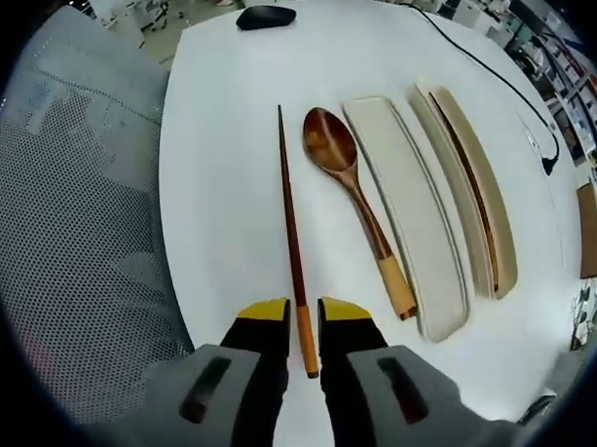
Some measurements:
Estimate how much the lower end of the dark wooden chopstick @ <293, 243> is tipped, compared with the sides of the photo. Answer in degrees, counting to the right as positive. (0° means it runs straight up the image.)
7
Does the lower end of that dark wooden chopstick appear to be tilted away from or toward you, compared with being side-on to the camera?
Toward
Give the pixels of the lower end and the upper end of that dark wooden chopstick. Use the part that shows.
<311, 378> and <278, 106>
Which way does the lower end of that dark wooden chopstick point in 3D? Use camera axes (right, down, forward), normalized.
x=0.12, y=0.97, z=-0.21
